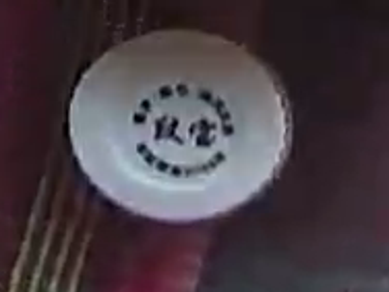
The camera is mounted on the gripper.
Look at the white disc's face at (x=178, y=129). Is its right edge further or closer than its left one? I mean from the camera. closer
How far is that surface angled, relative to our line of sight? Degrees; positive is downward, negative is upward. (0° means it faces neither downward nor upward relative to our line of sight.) 4
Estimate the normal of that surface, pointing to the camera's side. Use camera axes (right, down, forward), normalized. [-0.15, 0.08, -0.99]
